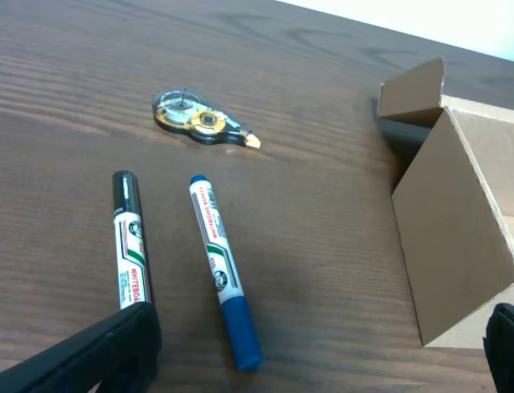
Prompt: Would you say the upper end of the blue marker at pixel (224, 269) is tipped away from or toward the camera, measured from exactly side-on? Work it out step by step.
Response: Ends: upper (198, 175); lower (252, 369)
Axis, lower to upper (right, down, forward): [-0.29, -0.77, 0.57]
Result: Away.

